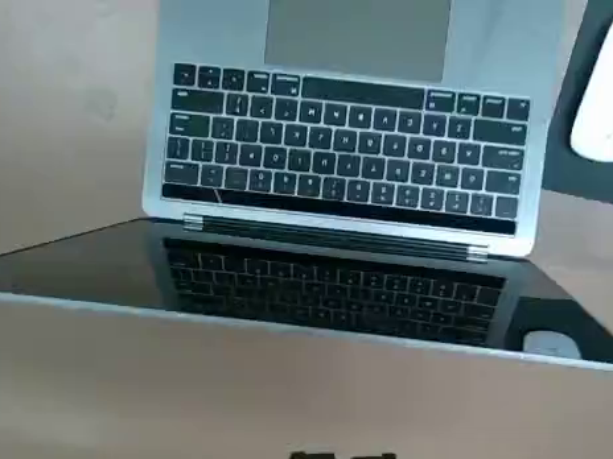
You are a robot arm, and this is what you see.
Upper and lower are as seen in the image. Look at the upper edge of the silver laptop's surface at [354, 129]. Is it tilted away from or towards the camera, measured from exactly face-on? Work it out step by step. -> Normal (right, down, forward): [-0.17, -0.10, -0.98]
Result: away
